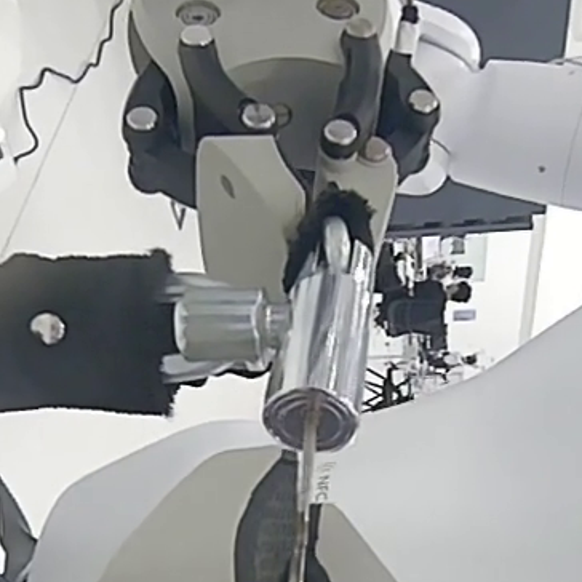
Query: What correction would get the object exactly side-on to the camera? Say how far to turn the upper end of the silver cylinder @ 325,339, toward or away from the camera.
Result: Turn it toward the camera by 45°
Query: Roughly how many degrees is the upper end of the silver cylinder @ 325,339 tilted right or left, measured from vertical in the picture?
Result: Right by 10°
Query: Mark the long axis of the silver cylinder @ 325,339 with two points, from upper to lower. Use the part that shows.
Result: 346,221 and 305,451
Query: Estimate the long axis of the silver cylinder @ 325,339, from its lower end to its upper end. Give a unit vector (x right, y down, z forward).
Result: [0.15, -0.67, 0.72]
